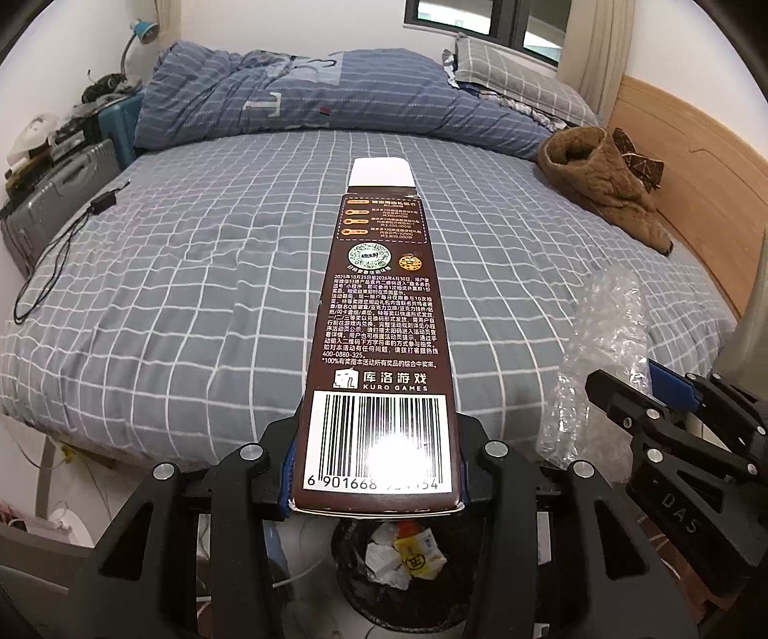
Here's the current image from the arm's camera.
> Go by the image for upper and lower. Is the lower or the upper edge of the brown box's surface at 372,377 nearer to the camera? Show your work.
Normal (right, down, forward): (0.05, -0.63, -0.78)
Result: the lower edge
